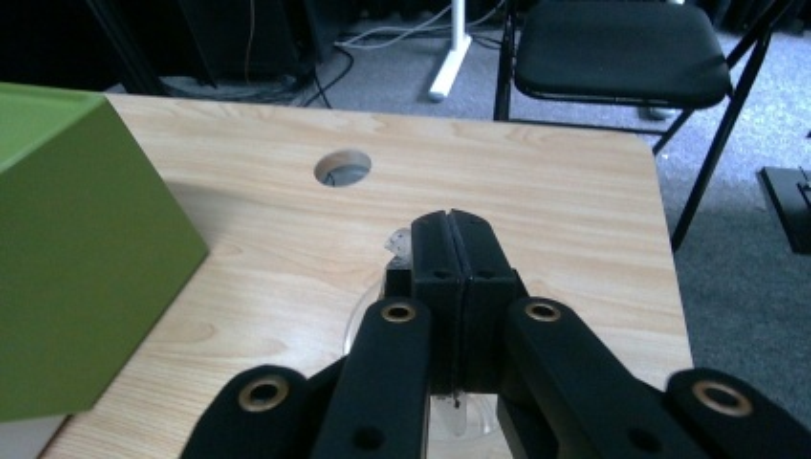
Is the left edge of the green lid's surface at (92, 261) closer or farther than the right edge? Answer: Closer.
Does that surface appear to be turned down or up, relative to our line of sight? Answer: Down.
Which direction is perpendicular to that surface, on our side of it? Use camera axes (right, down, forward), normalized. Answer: x=0.96, y=0.15, z=-0.24
